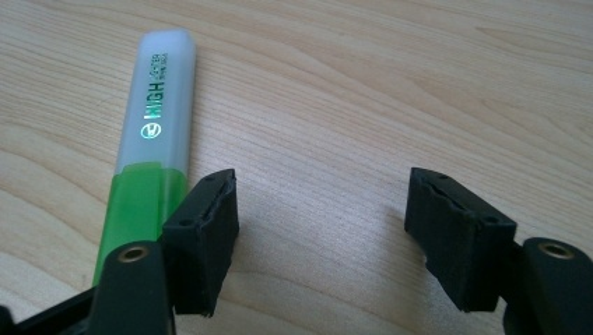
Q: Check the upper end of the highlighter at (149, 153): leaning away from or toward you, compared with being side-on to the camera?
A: away
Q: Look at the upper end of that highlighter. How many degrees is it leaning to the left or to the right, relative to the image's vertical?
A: right by 11°
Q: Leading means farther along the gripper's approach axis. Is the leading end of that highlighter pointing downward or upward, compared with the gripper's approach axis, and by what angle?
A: up by 40°
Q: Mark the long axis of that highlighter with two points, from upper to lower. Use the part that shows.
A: (173, 26) and (125, 283)
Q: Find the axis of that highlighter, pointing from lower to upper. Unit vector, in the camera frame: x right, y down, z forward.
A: [-0.10, -0.85, 0.53]
